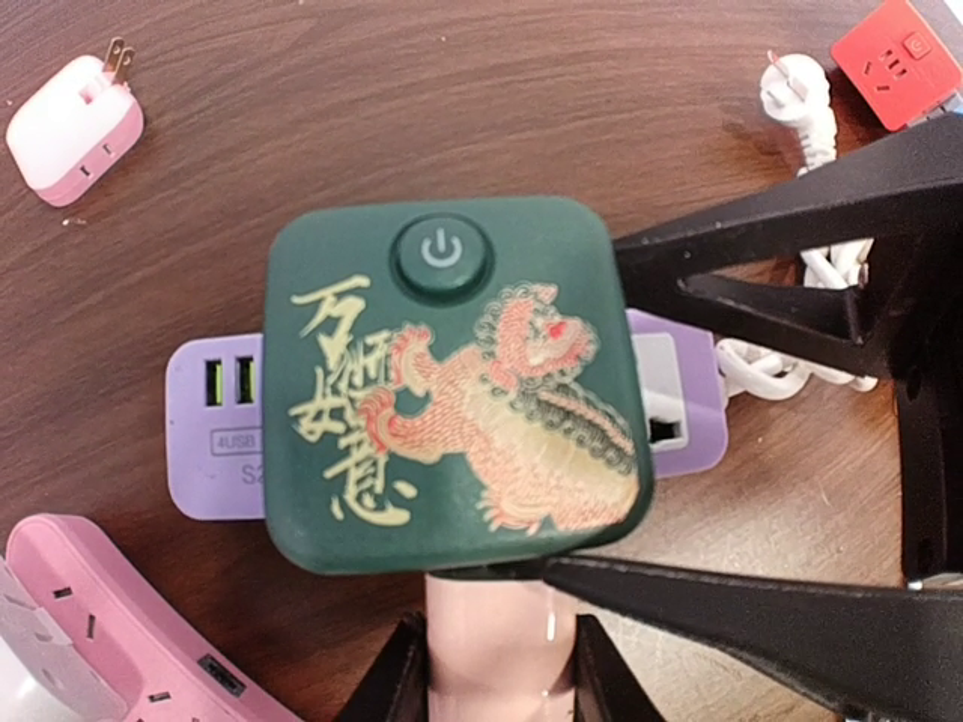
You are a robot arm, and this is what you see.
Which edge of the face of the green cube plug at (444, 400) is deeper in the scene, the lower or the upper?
The upper edge
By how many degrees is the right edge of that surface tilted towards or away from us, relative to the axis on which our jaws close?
7° away from us
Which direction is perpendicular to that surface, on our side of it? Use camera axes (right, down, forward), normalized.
(0.09, -0.27, -0.96)
